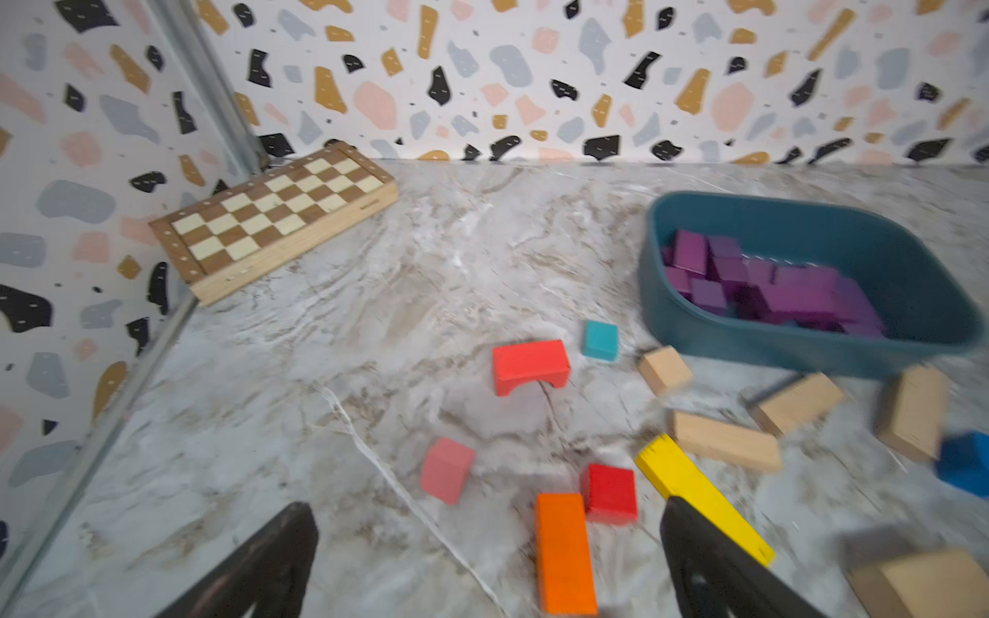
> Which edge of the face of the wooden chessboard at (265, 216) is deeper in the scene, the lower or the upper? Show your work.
Normal (right, down, forward): (0.00, -0.62, -0.78)
Result: The upper edge
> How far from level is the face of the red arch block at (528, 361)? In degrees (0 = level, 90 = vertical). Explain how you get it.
Normal (right, down, forward): (0.03, -0.63, -0.78)
Up: (0.04, -0.62, -0.78)
Result: 1 deg
